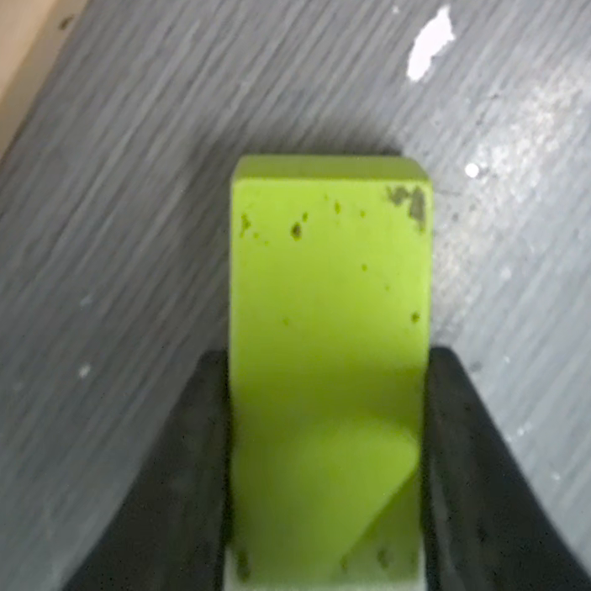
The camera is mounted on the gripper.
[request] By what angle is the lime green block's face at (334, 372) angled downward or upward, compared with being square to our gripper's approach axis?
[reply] Upward by 24°
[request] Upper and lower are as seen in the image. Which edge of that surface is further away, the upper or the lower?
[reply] The lower edge
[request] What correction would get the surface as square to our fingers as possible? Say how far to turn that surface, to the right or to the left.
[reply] Turn it to the left by 2°
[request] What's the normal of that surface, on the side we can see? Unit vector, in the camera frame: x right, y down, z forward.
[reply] (0.01, 0.40, -0.91)
